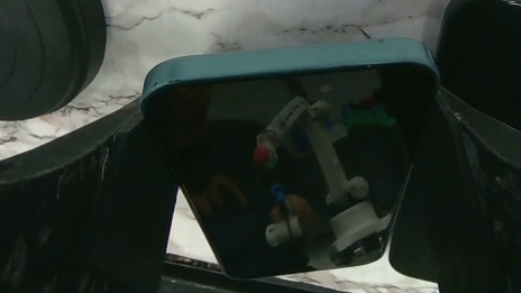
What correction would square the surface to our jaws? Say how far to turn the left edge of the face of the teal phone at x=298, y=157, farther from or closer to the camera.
turn it 5 deg farther from the camera
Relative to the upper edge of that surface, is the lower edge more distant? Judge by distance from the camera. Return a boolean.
true
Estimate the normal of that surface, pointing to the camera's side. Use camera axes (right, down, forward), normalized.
x=0.00, y=0.80, z=-0.60
